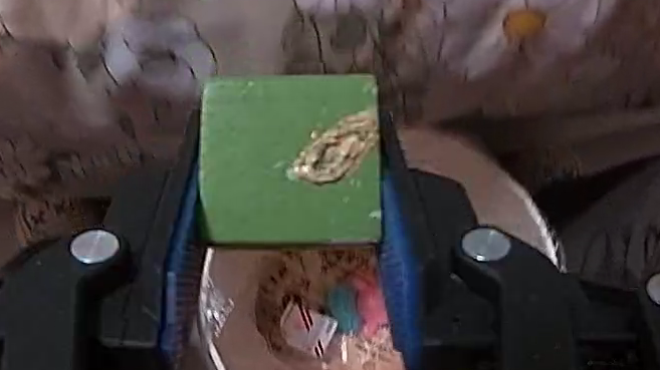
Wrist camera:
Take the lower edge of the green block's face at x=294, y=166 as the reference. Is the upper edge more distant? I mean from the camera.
yes

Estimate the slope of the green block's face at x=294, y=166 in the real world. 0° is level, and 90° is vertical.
10°

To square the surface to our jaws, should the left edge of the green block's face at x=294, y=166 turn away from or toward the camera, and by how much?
turn it 2° toward the camera

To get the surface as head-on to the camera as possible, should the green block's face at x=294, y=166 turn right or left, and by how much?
0°

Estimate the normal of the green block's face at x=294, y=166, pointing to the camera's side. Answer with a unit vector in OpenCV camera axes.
[0.05, -0.14, -0.99]

